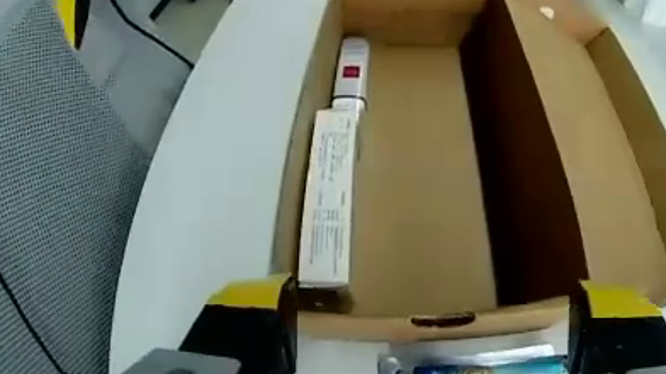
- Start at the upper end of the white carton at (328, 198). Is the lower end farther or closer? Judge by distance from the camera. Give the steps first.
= Ends: lower (322, 288); upper (337, 109)
Axis, upper to lower (right, down, forward): [-0.08, 0.88, -0.47]
Result: closer
